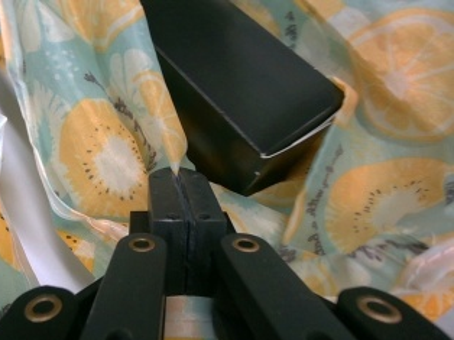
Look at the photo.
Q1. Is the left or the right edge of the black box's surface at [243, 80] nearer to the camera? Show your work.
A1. Normal (right, down, forward): (0.25, -0.44, -0.86)
Result: left

